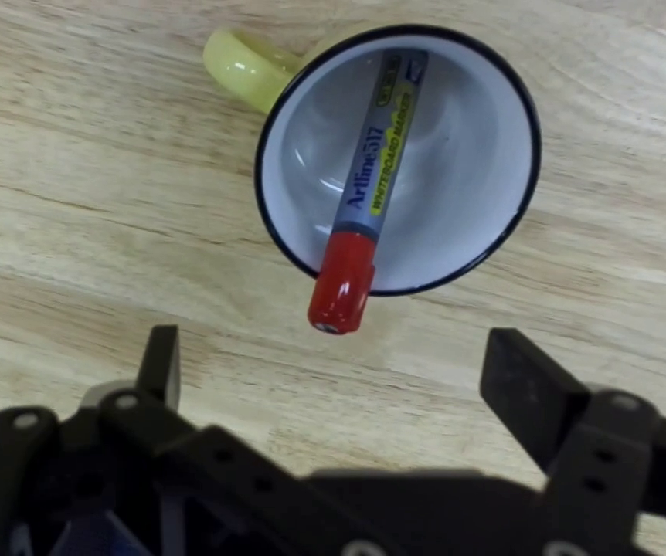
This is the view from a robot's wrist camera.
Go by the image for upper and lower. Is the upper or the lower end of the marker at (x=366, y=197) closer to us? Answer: Lower.
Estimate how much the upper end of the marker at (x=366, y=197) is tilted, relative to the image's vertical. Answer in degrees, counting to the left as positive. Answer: -16
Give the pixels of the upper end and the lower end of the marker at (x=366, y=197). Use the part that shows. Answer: (x=408, y=48) and (x=329, y=332)
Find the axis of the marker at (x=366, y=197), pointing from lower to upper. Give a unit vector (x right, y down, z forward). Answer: x=0.25, y=-0.90, z=0.34
